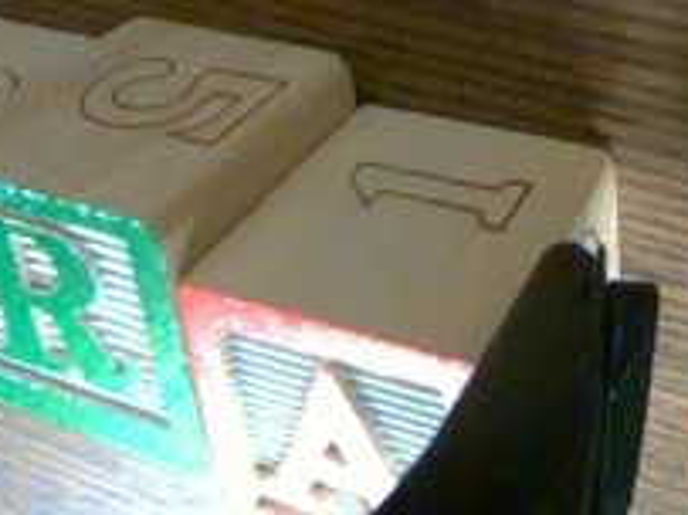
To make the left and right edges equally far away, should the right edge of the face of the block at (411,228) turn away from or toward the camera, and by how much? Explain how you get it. Normal (right, down, forward): (-0.14, -0.74, -0.66)
Result: Turn it away from the camera by 10 deg.
